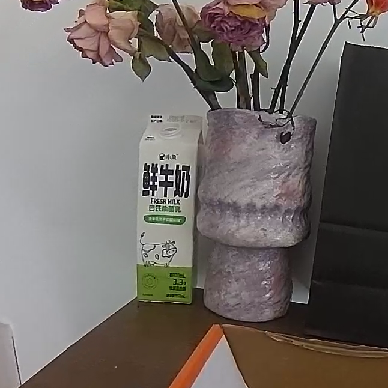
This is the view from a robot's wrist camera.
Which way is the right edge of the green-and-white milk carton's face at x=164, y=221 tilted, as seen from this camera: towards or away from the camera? towards the camera
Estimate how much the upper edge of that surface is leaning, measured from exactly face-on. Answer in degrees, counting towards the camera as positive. 10
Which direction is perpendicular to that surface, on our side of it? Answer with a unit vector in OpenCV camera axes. [-0.13, 0.11, -0.99]
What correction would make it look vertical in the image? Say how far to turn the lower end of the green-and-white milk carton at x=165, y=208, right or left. 0°
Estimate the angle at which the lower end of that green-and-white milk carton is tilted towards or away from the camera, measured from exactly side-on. 9° away from the camera
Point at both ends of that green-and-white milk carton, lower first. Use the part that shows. x=167, y=303 and x=168, y=114
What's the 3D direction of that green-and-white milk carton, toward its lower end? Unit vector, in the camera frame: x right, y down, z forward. [-0.01, 0.99, 0.11]
